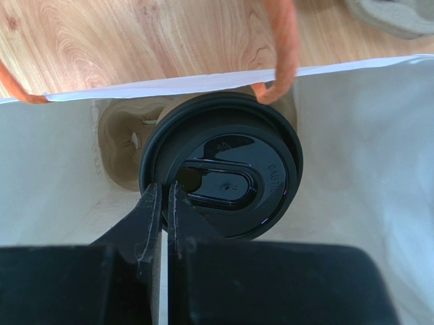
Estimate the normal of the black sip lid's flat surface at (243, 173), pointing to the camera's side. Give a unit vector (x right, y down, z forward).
[0.09, 0.38, -0.92]
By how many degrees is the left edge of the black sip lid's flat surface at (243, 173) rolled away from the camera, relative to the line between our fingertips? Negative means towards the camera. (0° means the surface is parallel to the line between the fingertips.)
3
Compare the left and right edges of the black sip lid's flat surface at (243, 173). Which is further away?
The right edge.
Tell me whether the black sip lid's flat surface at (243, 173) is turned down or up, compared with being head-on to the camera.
Down.
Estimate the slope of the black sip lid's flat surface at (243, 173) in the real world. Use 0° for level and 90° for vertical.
9 degrees.
